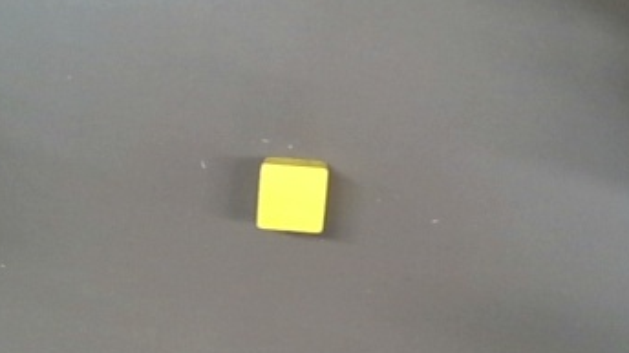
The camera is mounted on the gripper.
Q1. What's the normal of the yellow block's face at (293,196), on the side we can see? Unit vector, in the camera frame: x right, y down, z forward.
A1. x=-0.06, y=0.08, z=-0.99

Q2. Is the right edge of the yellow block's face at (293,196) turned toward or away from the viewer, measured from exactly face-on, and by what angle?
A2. 5 degrees toward the viewer

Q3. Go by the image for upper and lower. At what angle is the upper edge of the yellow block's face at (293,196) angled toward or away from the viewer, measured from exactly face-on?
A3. 6 degrees toward the viewer

